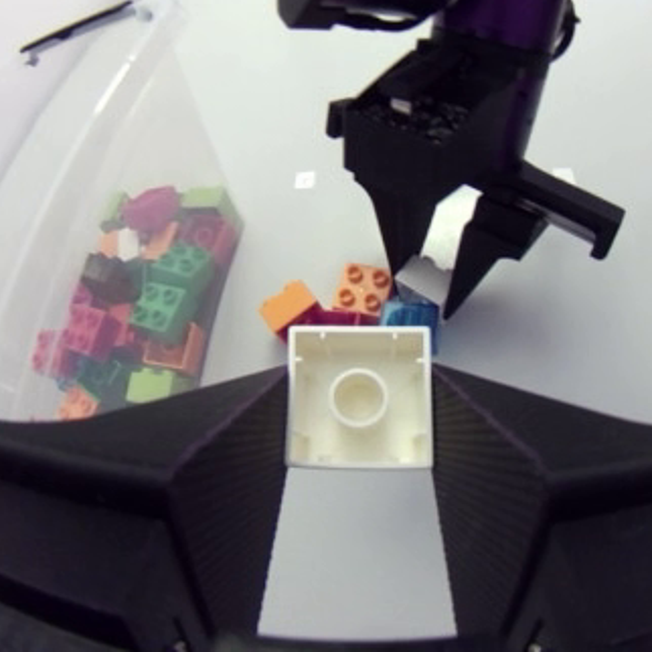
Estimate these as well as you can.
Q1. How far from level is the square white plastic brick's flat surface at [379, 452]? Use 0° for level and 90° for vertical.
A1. 13 deg

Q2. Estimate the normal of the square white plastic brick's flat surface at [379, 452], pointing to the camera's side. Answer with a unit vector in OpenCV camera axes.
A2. x=-0.07, y=-0.24, z=-0.97

